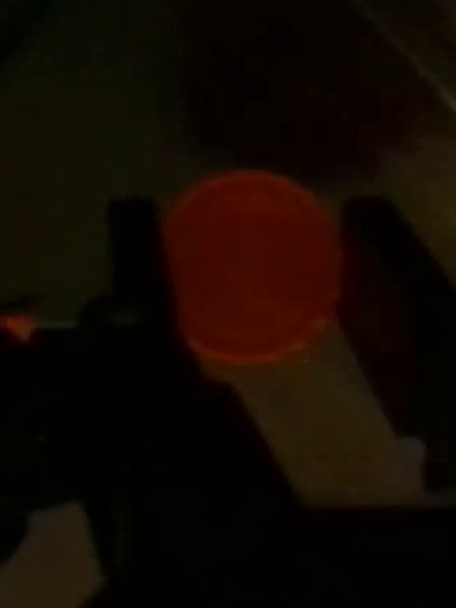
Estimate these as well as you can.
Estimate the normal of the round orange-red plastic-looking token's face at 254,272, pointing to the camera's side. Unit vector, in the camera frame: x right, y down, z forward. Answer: (0.13, -0.20, -0.97)
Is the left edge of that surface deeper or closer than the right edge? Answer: Closer
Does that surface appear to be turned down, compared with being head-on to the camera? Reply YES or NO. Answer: NO
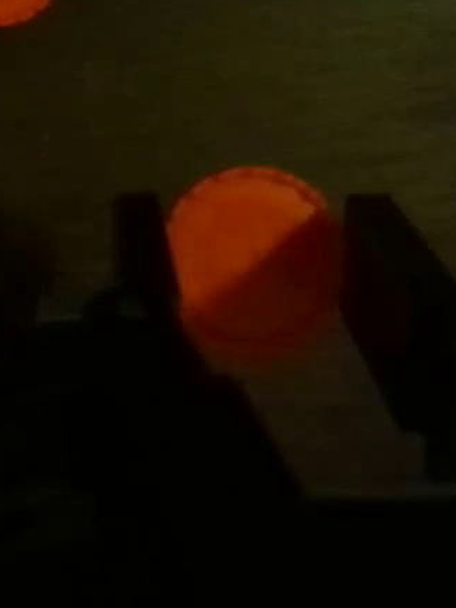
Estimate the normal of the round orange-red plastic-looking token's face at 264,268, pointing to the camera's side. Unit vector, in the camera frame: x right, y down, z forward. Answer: (0.17, 0.14, -0.97)
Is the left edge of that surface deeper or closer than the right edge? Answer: Closer
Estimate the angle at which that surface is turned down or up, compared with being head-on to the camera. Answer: 6° down
